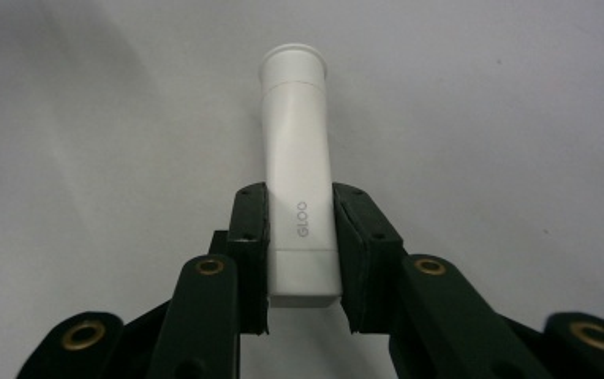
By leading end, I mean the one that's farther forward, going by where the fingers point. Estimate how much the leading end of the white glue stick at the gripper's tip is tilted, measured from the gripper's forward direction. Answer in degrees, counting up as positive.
48

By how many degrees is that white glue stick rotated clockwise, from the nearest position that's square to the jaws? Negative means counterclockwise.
-1

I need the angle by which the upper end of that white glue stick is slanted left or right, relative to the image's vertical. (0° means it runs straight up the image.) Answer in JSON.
{"direction": "left", "degrees": 3}

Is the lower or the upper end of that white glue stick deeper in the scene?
Upper

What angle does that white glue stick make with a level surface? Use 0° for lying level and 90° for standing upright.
2°

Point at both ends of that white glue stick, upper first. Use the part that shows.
(x=292, y=44) and (x=304, y=307)

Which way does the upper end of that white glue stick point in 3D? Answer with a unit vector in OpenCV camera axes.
[-0.05, -0.91, 0.41]

